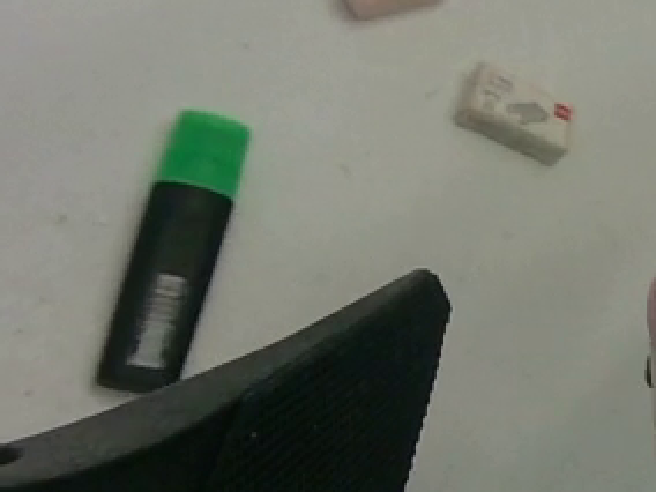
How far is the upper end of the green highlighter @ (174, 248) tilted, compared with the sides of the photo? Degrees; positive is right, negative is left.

16

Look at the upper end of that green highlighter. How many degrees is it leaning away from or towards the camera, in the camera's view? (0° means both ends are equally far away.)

away by 22 degrees

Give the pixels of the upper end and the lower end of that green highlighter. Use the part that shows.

(213, 114) and (132, 390)

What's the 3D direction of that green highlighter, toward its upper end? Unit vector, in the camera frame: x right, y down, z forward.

(0.16, -0.91, 0.39)

